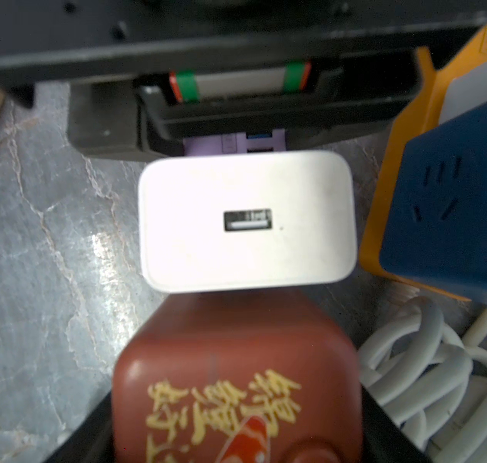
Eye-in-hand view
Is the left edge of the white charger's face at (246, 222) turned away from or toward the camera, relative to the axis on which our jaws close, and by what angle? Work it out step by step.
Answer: Normal (right, down, forward): (0.04, -0.06, -1.00)
Line between the fingertips: (1.00, 0.01, 0.03)
Result: 0°
